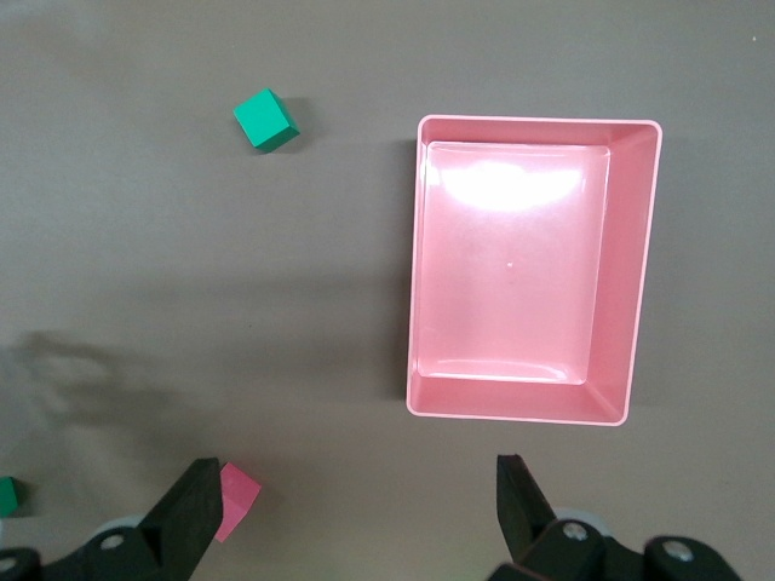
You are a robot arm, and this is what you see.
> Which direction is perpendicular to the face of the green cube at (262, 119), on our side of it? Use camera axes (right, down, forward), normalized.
(-0.09, 0.20, -0.98)
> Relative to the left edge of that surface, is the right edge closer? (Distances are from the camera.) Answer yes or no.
yes
